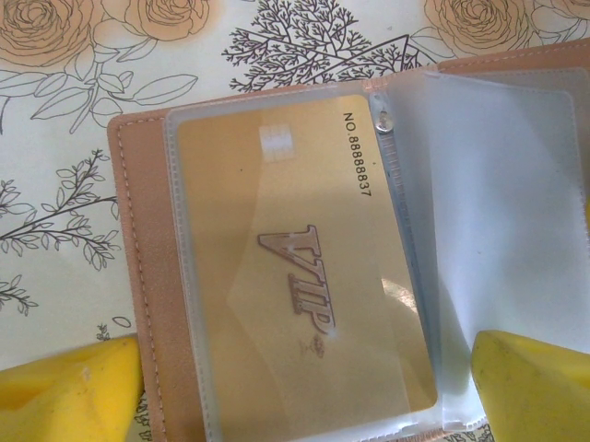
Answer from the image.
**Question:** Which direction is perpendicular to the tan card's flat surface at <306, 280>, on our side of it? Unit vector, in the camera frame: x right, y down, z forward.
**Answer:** x=0.03, y=-0.17, z=-0.99

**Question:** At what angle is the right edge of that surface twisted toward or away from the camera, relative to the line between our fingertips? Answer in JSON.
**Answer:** {"direction": "away", "degrees": 3}

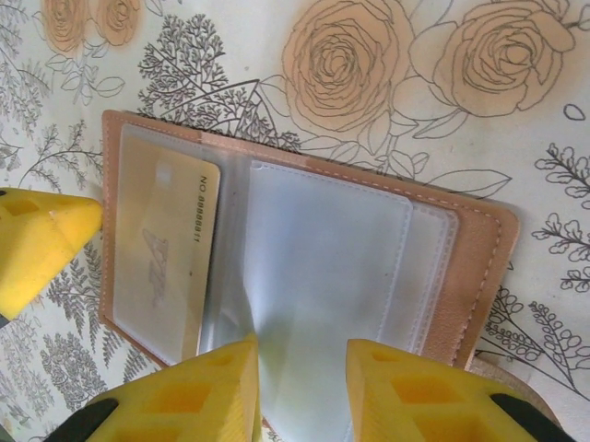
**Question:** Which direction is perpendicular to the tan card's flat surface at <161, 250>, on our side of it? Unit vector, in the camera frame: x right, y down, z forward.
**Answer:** x=-0.56, y=0.16, z=-0.81

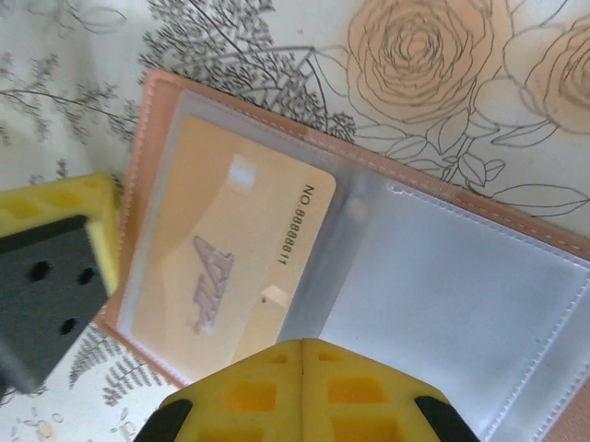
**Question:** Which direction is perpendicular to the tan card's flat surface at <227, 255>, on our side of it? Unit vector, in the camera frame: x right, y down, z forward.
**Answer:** x=-0.36, y=0.14, z=-0.92

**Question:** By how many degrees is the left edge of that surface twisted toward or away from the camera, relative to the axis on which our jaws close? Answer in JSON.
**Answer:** {"direction": "away", "degrees": 21}

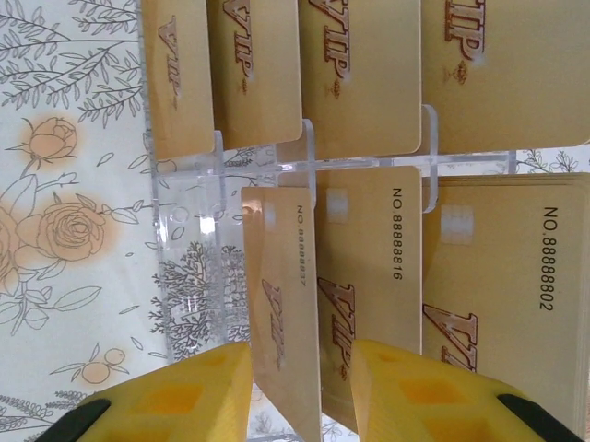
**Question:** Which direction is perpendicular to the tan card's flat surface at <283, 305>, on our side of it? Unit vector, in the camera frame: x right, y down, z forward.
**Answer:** x=-0.83, y=0.10, z=-0.55

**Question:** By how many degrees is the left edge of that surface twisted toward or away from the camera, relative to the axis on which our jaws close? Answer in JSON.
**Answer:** {"direction": "away", "degrees": 56}

